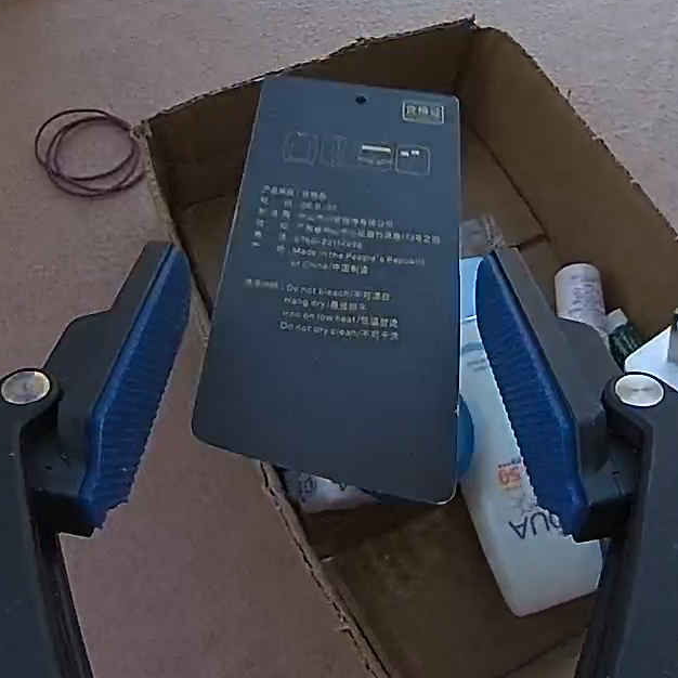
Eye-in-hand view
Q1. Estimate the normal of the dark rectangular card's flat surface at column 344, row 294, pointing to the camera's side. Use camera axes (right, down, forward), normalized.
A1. x=0.00, y=-0.19, z=-0.98

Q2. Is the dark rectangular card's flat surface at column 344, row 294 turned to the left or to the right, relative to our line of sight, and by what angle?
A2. 0°

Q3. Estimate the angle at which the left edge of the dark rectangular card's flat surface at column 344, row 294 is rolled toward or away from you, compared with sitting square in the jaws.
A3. away by 1°

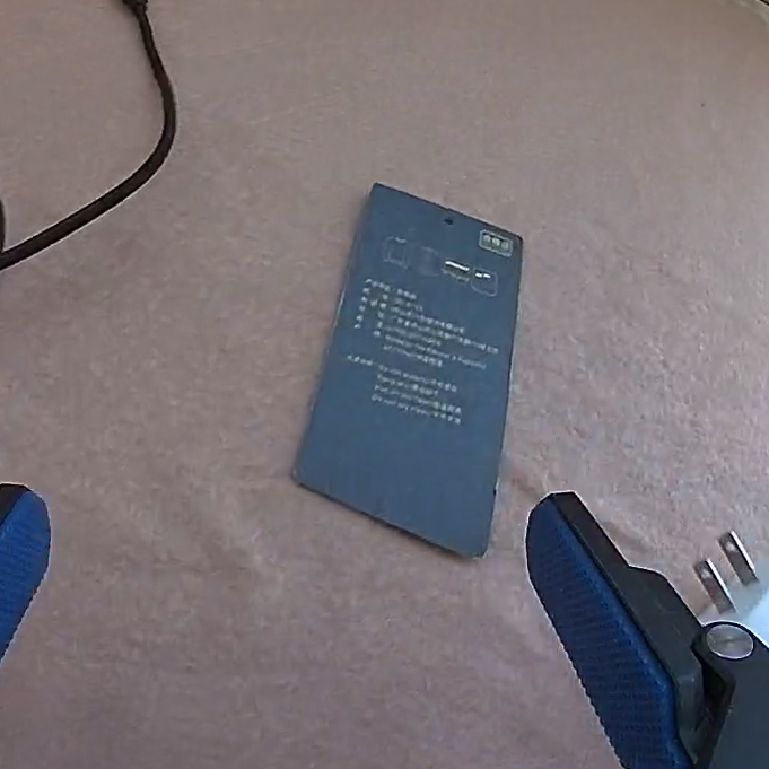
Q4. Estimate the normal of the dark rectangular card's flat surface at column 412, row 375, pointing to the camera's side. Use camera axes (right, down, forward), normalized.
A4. x=0.26, y=-0.39, z=-0.88

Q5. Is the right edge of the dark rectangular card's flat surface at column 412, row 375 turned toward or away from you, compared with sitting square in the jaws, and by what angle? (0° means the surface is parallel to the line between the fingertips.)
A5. away by 7°

